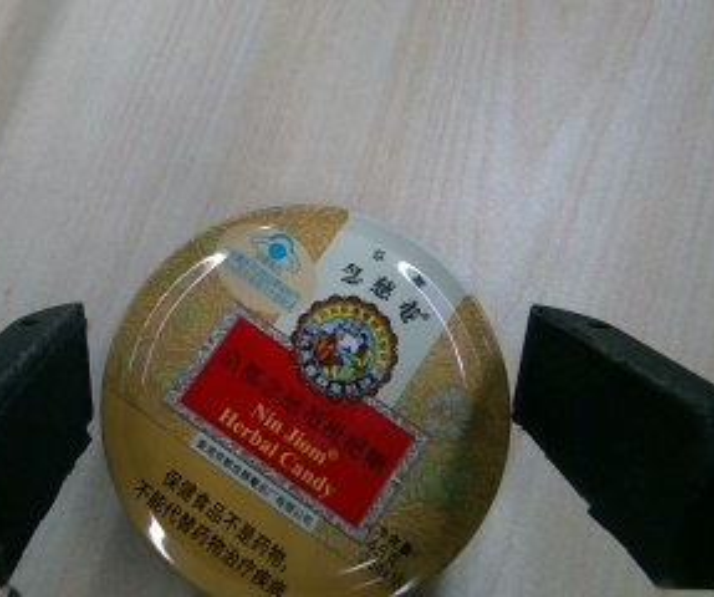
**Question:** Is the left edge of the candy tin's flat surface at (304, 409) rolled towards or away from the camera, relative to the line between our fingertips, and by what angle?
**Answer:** towards by 1 deg

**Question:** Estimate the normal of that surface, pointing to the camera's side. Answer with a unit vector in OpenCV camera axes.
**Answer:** x=0.20, y=-0.15, z=-0.97

